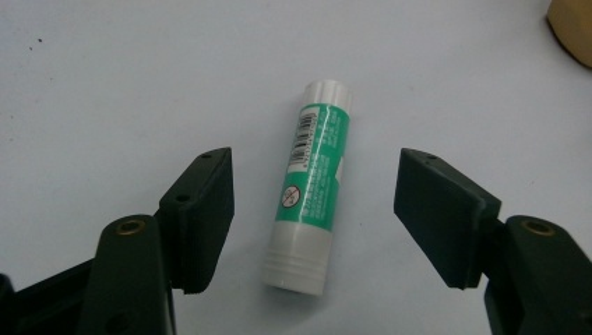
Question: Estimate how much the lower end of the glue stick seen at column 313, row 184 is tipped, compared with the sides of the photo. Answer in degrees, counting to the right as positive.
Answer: -12

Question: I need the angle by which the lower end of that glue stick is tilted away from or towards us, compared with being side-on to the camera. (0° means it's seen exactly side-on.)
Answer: towards by 19 deg

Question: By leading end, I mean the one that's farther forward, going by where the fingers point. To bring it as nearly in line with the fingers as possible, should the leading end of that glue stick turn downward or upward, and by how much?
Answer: turn it down by 53 deg

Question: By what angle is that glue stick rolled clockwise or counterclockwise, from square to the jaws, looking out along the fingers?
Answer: CW by 15 deg

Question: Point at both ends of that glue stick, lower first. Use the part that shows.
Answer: column 290, row 290 and column 334, row 81

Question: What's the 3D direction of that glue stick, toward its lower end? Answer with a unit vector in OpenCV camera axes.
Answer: (-0.21, 0.92, -0.33)

